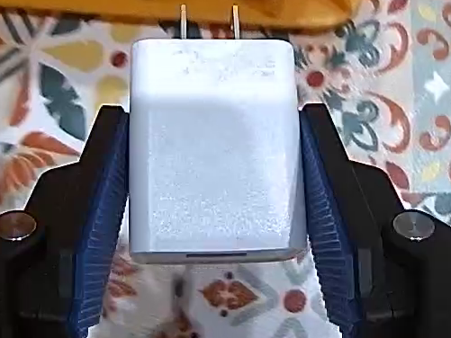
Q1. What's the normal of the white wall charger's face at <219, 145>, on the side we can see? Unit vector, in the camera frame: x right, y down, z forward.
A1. [0.00, -0.06, -1.00]

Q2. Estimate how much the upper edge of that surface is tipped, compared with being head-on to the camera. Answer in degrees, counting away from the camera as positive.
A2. 6

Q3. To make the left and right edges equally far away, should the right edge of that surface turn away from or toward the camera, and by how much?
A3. turn it away from the camera by 1°

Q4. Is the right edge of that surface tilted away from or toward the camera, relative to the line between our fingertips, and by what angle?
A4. toward by 2°

